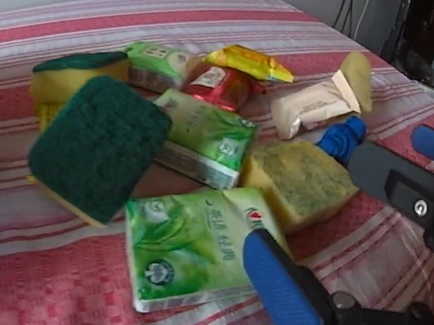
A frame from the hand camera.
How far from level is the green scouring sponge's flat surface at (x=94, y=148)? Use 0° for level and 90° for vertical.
33°
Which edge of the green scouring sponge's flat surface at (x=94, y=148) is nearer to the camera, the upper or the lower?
the lower edge
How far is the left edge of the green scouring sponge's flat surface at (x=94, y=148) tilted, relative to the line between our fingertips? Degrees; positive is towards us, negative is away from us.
4
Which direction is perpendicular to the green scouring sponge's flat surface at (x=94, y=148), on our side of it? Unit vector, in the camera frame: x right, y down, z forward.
[0.41, -0.23, -0.89]
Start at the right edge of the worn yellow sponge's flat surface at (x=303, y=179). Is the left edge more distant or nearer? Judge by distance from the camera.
nearer
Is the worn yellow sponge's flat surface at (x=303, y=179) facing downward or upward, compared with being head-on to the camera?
upward
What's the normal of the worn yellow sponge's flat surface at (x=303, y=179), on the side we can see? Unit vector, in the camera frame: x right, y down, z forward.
[0.24, -0.73, -0.64]
